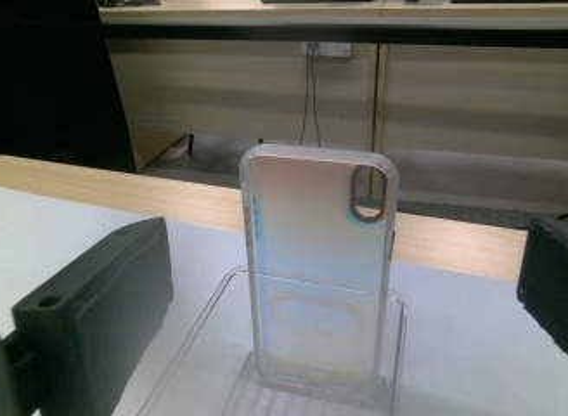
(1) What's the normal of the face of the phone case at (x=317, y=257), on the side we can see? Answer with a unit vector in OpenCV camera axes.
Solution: x=-0.29, y=0.49, z=-0.82
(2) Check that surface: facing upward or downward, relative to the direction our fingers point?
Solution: down
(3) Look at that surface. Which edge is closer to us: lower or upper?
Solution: upper
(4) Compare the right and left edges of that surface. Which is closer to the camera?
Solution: right
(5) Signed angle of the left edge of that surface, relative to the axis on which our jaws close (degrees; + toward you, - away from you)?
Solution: -14
